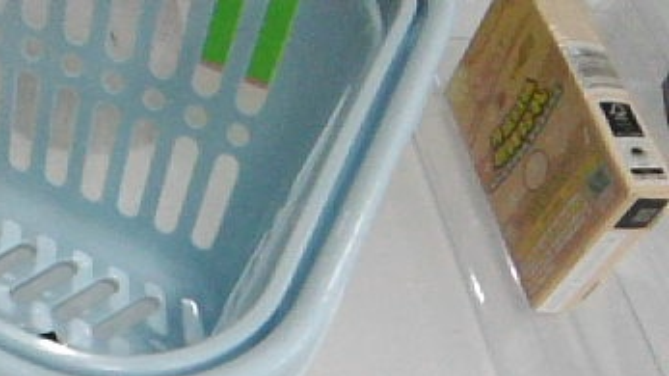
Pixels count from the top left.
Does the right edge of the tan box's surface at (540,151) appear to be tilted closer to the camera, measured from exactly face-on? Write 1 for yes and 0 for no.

1

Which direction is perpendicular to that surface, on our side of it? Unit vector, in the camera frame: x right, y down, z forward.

(-0.92, -0.04, -0.40)

